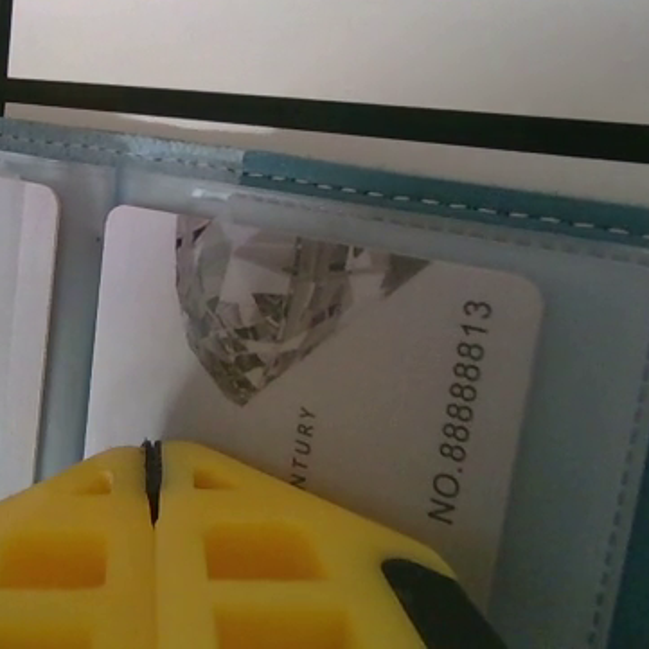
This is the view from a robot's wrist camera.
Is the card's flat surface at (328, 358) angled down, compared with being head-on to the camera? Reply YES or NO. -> YES
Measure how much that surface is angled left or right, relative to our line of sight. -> 15 deg left
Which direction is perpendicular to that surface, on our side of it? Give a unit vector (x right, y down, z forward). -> [-0.26, 0.17, -0.95]
